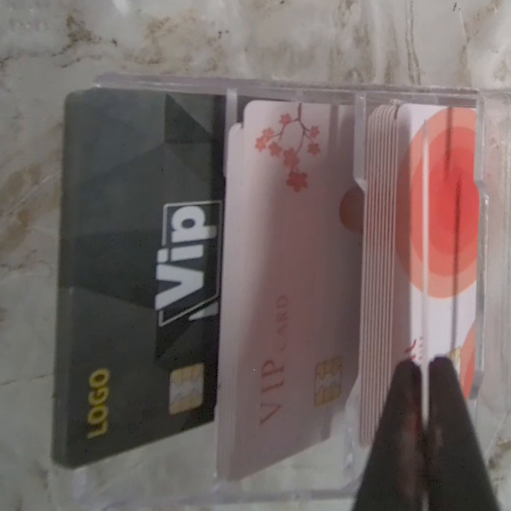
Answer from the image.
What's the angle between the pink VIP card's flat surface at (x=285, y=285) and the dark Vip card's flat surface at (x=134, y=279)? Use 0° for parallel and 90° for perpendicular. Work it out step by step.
Normal (right, down, forward): (0.32, 0.24, -0.92)
Other normal: (0.29, 0.24, -0.93)
Result: 2 degrees

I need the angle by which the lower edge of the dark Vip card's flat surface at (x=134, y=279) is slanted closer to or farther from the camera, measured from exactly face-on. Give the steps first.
Normal (right, down, forward): (0.29, 0.24, -0.93)
Result: farther from the camera by 15 degrees

